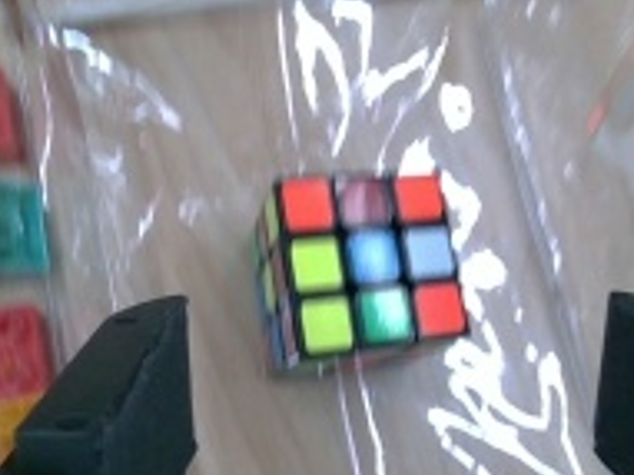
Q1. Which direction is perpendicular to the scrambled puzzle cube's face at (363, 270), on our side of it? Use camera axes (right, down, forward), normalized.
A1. x=0.18, y=-0.28, z=-0.94

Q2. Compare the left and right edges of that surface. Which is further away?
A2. Right

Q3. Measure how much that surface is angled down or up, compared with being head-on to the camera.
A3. Up by 14°

